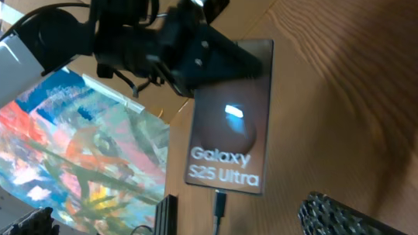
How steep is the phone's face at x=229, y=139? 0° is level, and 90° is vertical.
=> 47 degrees
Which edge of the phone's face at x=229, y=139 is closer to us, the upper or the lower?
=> the lower edge
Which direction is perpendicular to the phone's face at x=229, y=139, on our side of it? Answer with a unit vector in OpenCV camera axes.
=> [-0.20, -0.31, -0.93]
